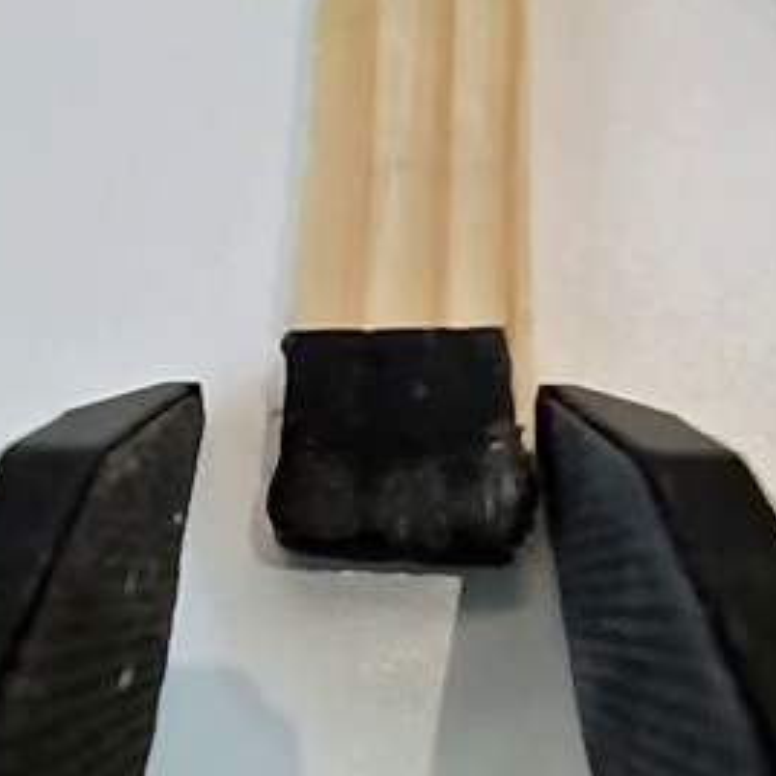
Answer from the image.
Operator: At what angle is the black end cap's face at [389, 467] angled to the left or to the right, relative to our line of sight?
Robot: To the left by 7°
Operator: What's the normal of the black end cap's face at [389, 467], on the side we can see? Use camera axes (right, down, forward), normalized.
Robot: [-0.12, -0.18, -0.98]
